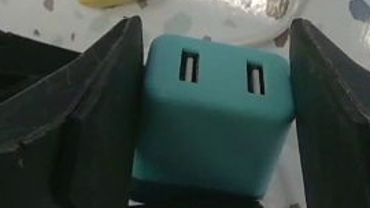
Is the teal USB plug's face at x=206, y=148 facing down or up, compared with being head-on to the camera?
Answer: Down.
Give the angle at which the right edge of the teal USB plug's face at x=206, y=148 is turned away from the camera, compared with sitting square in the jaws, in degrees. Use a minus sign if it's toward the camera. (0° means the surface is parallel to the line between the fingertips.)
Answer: 2
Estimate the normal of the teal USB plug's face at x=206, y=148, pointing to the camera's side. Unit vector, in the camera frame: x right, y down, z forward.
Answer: (-0.02, 0.63, -0.78)
